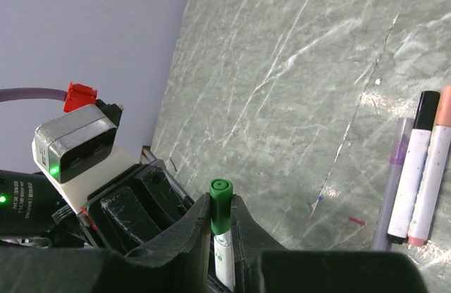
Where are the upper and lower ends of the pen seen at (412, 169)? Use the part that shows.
(431, 91) and (394, 242)
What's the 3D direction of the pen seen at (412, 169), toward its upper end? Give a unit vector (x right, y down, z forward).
(0.20, -0.98, 0.01)
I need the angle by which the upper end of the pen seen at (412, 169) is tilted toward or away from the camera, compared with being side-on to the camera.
away by 3 degrees
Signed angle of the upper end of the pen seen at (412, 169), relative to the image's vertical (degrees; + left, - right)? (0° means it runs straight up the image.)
-14
